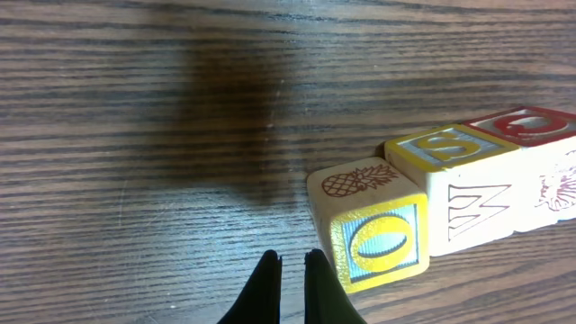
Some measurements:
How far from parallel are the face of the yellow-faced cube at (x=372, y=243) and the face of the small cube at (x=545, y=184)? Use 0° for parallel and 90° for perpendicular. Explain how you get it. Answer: Normal (right, down, forward): x=0.11, y=0.24, z=-0.96
Other normal: x=0.14, y=0.29, z=-0.95
Result: 4°
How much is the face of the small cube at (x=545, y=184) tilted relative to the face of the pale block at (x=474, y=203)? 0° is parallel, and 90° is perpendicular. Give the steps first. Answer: Normal (right, down, forward): x=0.14, y=0.29, z=-0.95
Other normal: x=0.15, y=0.27, z=-0.95
Result: 2°
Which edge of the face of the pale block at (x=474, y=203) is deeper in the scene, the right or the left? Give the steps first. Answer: Normal (right, down, forward): x=0.15, y=0.27, z=-0.95
Result: Right
